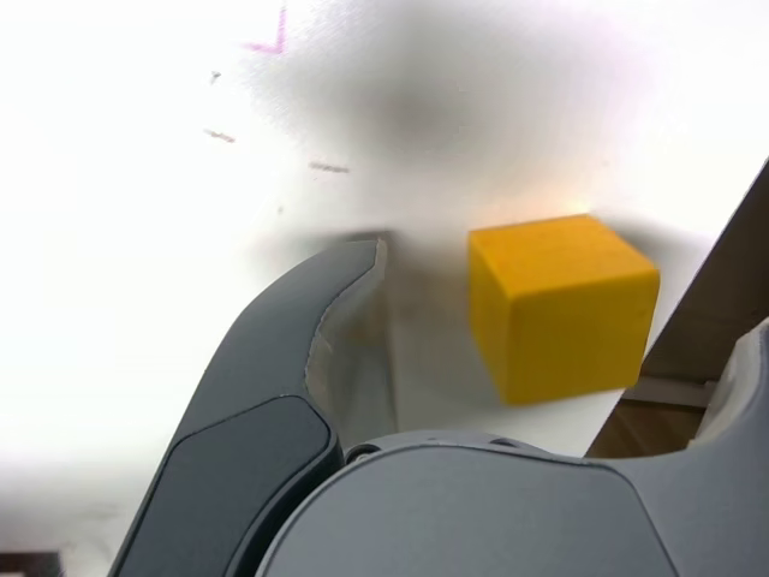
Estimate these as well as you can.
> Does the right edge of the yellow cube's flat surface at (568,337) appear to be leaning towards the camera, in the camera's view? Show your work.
Normal (right, down, forward): [0.11, 0.47, -0.88]
Result: nope
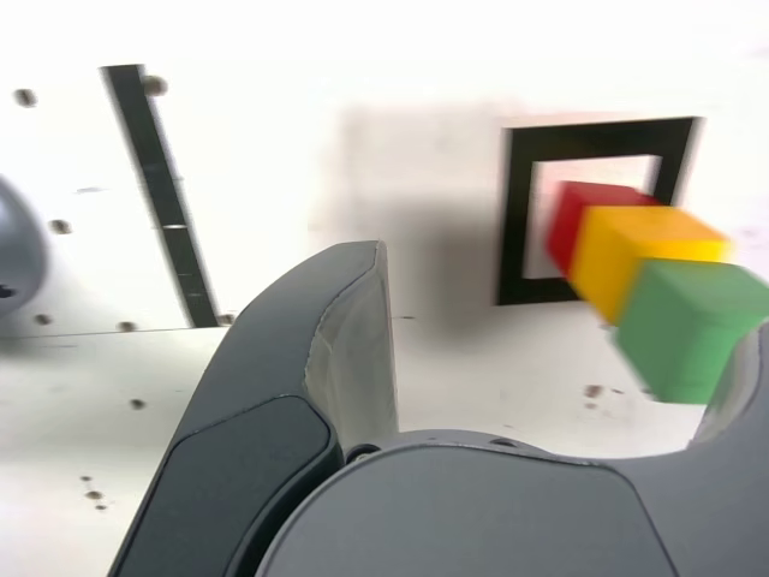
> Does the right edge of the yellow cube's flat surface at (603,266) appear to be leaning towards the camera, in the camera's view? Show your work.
Normal (right, down, forward): [-1.00, 0.02, -0.08]
Result: yep
